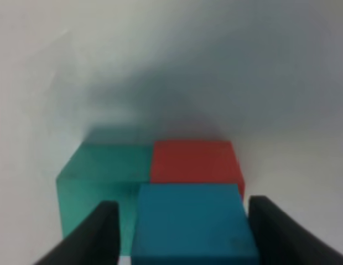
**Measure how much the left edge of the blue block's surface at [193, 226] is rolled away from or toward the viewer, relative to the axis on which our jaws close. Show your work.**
Normal (right, down, forward): (0.03, -0.88, -0.48)
Line between the fingertips: (1.00, 0.01, 0.04)
Result: 0 degrees.

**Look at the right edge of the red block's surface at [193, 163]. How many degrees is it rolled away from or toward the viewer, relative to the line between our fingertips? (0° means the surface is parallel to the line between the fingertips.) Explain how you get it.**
Normal (right, down, forward): (-0.01, -0.91, -0.42)
Line between the fingertips: (1.00, 0.01, 0.04)
Result: Toward the viewer by 2 degrees.

